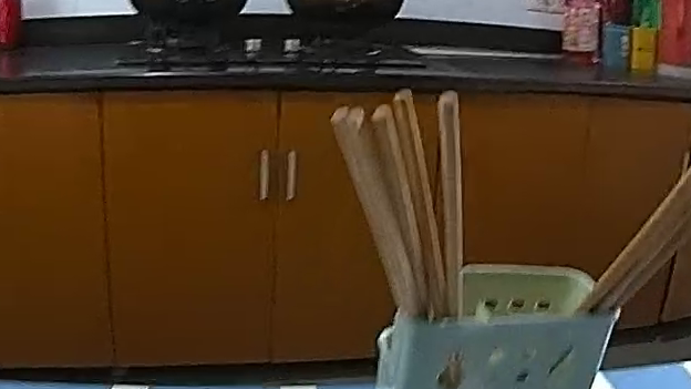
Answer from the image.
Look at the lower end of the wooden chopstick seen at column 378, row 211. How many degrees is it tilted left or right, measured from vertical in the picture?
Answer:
19° right
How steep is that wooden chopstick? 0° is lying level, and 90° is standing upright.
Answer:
61°
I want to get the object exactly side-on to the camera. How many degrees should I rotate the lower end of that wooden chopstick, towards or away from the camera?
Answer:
turn it 38° towards the camera
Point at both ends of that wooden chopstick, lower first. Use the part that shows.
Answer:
column 412, row 317 and column 341, row 107
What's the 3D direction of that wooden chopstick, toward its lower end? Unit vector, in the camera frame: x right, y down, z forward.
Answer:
[0.29, 0.77, 0.56]
